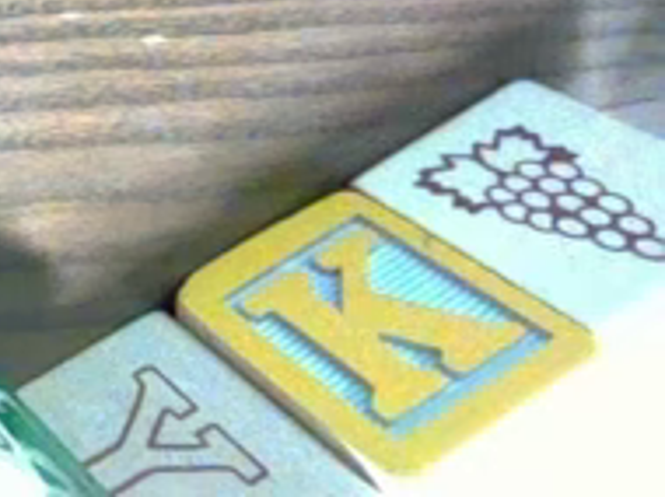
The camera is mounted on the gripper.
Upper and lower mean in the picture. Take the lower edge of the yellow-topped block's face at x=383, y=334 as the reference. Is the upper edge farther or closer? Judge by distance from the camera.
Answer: Farther.
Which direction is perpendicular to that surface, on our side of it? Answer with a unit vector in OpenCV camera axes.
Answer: x=-0.08, y=-0.75, z=-0.66
